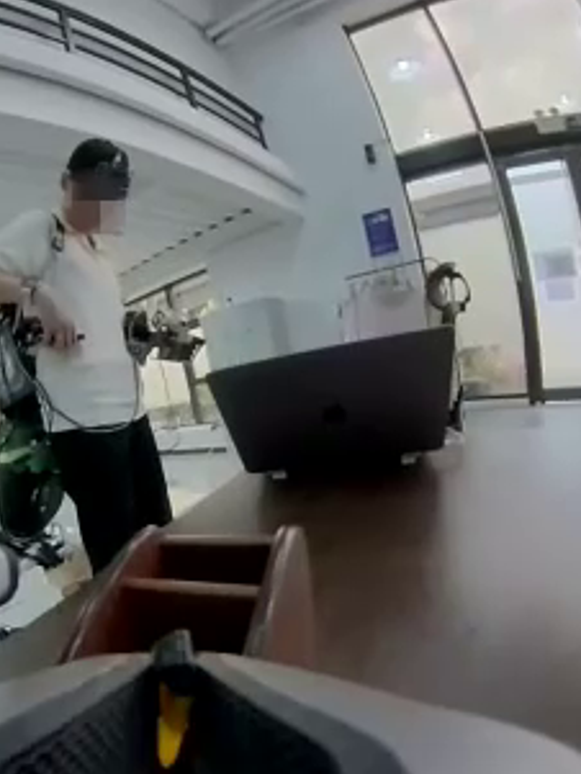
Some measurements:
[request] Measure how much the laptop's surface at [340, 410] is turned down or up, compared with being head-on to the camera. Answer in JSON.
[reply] {"direction": "down", "degrees": 46}
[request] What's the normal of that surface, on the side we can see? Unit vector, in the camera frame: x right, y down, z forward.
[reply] (0.02, 0.67, -0.74)
